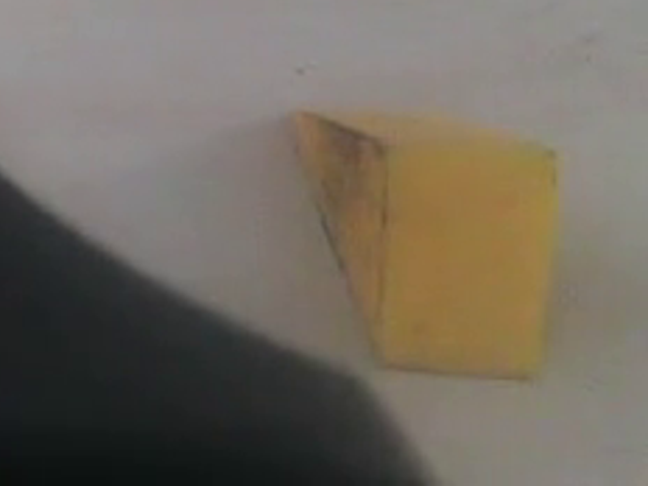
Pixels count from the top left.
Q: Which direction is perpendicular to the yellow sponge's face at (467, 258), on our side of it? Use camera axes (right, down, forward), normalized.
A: x=0.16, y=0.45, z=-0.88
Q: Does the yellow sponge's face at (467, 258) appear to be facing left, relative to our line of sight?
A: No
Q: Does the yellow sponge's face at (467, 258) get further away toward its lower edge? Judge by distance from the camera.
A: Yes
